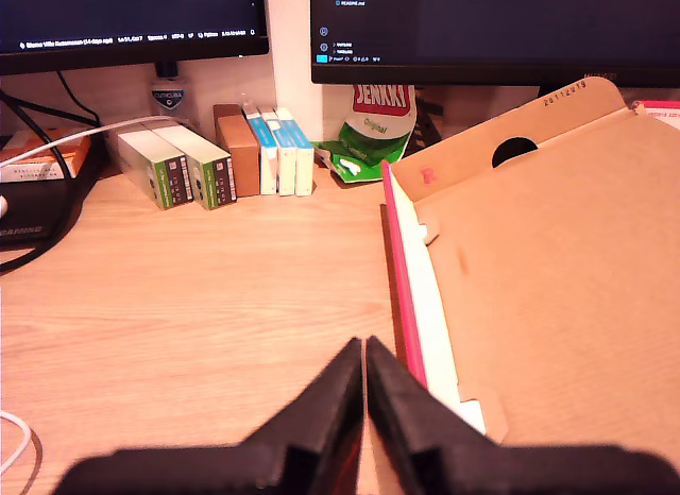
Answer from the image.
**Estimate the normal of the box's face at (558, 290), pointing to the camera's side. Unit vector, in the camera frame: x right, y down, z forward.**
x=-0.45, y=-0.77, z=-0.46

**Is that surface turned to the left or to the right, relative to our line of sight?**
to the left

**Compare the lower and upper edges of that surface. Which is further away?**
the upper edge

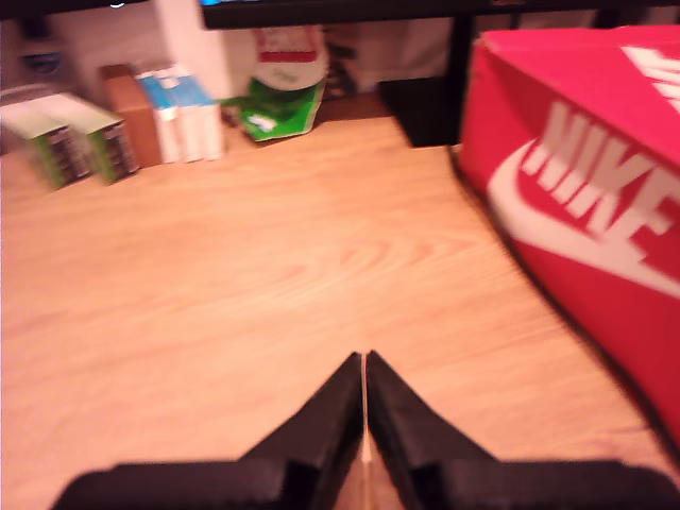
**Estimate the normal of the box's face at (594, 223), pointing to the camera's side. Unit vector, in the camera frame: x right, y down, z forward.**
x=-0.99, y=0.02, z=-0.17

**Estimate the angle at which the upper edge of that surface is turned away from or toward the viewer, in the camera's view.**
0 deg

